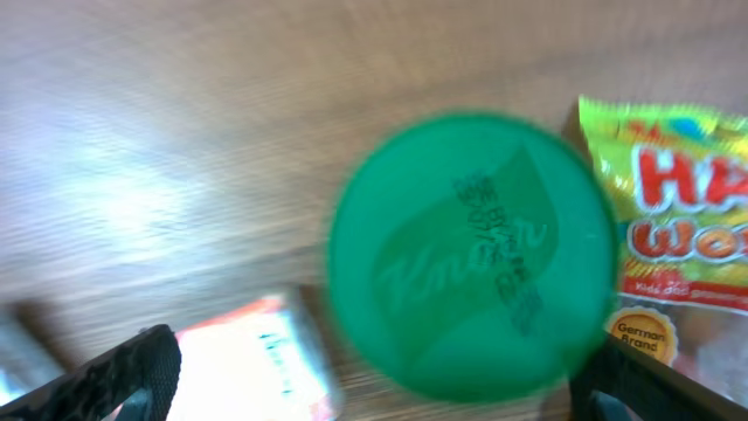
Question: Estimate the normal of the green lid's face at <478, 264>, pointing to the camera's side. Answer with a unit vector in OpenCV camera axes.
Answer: x=-0.07, y=-0.09, z=-0.99

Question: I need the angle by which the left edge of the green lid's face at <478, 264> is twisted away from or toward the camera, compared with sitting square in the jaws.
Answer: 4° away

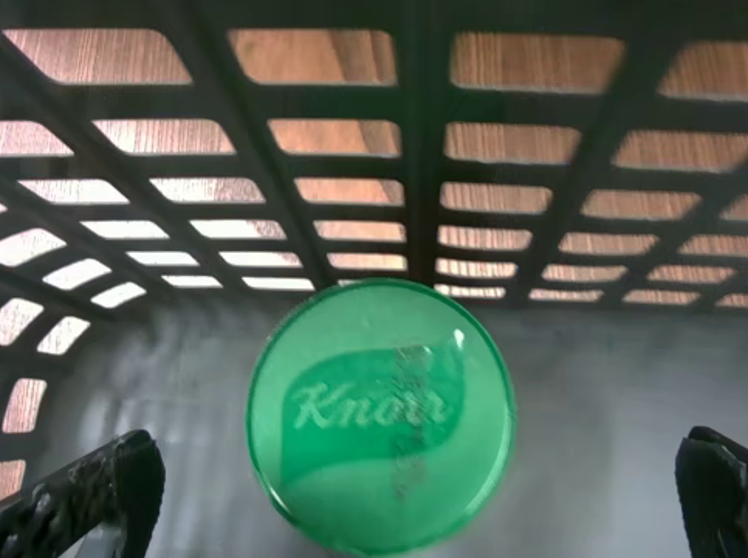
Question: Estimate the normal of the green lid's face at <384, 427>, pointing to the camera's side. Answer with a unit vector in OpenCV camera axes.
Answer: x=-0.14, y=-0.26, z=-0.95

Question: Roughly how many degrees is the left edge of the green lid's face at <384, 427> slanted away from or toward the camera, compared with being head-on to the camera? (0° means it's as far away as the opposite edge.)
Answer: 7° away

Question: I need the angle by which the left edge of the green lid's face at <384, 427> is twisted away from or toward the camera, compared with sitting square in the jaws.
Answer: 3° away

